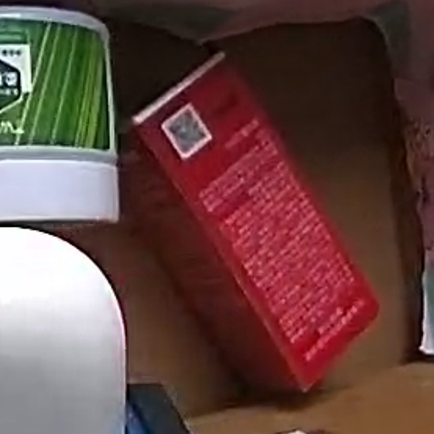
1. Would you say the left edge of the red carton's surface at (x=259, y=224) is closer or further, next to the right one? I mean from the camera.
Closer.
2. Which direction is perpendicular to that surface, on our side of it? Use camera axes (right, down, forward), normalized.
x=0.49, y=-0.11, z=-0.86
